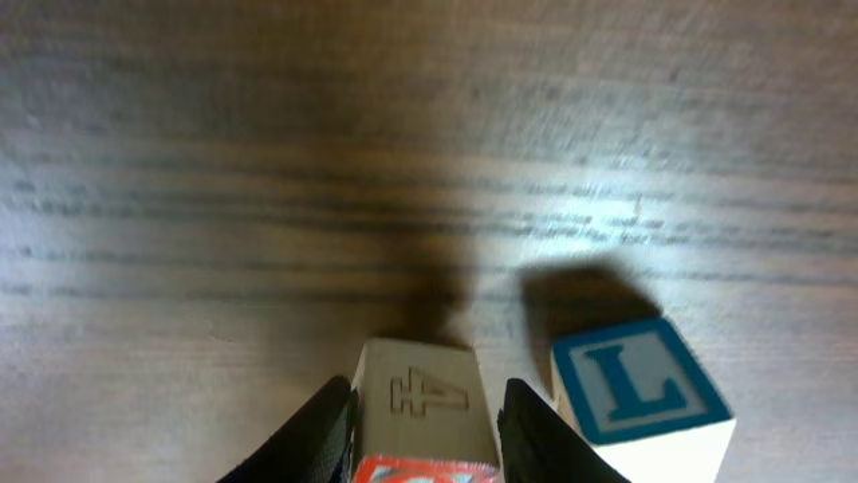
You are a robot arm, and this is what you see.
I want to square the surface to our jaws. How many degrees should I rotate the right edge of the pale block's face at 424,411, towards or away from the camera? Turn it towards the camera by 12 deg
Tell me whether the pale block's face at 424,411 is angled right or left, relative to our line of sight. Right
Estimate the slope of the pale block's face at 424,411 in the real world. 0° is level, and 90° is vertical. 88 deg
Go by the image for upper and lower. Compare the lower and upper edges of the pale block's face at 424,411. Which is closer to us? Lower
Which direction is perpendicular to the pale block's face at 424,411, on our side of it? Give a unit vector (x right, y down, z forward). [0.22, -0.83, -0.52]
